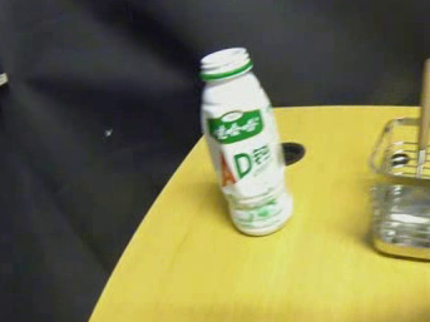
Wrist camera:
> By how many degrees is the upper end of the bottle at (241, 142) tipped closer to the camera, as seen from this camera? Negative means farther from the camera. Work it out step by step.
Ends: upper (222, 50); lower (267, 233)
Axis, lower to upper (right, down, forward): [-0.27, -0.90, -0.35]
Result: 20
